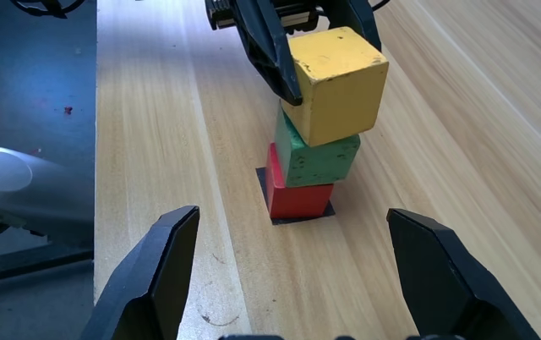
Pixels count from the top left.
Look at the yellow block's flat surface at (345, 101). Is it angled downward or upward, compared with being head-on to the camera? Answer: Down.
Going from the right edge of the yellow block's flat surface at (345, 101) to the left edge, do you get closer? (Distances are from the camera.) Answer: Yes.
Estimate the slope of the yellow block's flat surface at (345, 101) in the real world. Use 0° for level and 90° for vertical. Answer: 73 deg.
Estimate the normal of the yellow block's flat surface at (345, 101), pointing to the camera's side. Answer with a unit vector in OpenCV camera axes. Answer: x=0.31, y=0.56, z=-0.77
